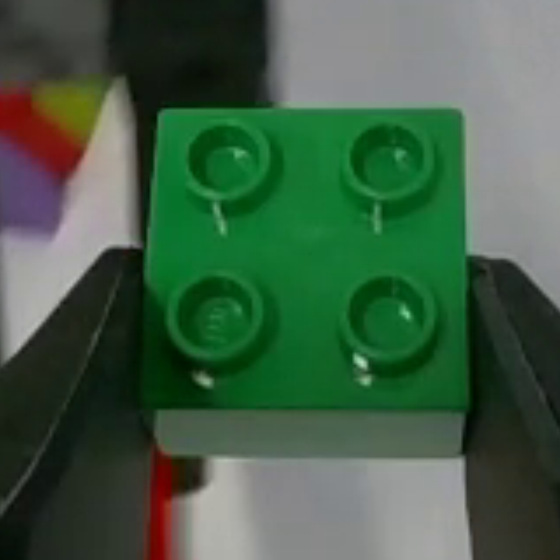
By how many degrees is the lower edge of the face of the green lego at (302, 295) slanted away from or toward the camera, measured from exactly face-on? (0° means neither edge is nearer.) 17° toward
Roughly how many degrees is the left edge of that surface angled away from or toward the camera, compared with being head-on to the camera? 1° away
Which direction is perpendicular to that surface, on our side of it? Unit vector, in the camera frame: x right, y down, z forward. (-0.03, -0.30, -0.95)
